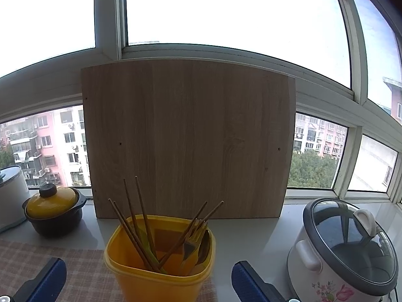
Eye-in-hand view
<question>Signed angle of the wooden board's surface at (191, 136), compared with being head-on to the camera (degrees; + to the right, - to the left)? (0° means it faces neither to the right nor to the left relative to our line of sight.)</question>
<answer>8</answer>
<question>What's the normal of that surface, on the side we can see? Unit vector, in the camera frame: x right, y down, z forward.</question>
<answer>[0.17, 0.19, -0.97]</answer>
